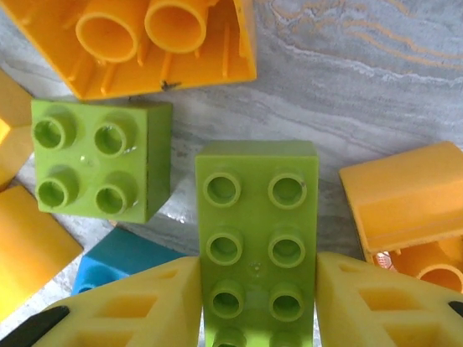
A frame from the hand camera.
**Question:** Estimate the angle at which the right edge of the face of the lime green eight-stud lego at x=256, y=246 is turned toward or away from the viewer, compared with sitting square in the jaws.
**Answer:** toward by 3°

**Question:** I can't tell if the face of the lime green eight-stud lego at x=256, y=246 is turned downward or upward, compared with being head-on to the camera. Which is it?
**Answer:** down

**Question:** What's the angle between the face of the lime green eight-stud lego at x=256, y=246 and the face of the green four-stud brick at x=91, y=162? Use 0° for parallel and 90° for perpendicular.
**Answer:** 2°

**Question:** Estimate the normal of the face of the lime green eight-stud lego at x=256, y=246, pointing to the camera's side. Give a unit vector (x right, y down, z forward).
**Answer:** [-0.13, 0.27, -0.95]

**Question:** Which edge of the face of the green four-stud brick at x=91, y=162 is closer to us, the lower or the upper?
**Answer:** upper

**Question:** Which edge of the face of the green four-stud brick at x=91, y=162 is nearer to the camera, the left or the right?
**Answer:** right

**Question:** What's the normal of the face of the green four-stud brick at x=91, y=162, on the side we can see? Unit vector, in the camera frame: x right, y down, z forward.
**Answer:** [-0.16, 0.30, -0.94]

